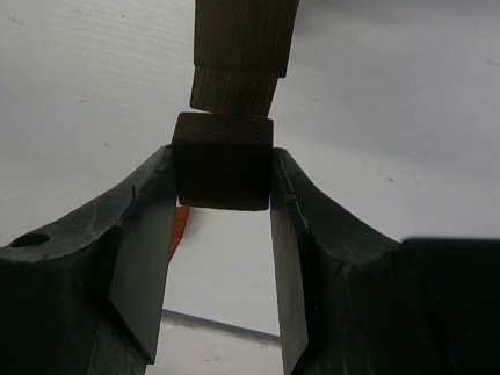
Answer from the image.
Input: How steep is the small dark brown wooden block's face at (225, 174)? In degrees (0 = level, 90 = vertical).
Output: 9 degrees
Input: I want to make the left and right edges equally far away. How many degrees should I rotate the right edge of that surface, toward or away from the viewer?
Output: turn it away from the viewer by 6 degrees
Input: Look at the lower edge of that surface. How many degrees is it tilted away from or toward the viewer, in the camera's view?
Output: away by 34 degrees
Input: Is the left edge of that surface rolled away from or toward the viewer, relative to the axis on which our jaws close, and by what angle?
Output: away by 3 degrees
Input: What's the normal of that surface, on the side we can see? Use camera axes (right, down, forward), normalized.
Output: [-0.04, 0.59, -0.81]
